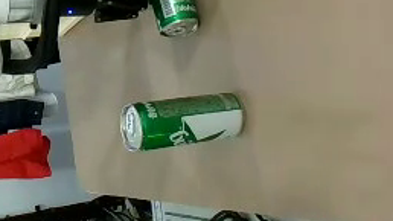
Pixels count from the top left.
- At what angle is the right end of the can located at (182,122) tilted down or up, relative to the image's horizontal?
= up by 7°
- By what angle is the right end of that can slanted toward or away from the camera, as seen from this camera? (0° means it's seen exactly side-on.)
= away by 27°
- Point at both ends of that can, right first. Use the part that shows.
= (242,114) and (121,129)
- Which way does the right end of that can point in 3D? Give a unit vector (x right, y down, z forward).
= (0.87, -0.10, 0.47)
